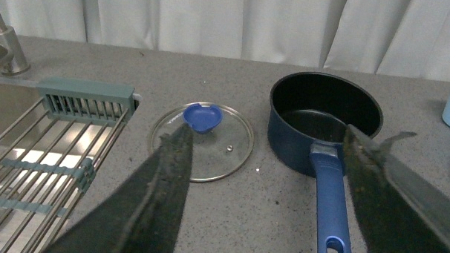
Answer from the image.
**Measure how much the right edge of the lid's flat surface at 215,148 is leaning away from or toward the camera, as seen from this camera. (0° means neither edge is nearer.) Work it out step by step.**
Normal (right, down, forward): (0.03, -0.73, -0.69)
Result: 1° away from the camera

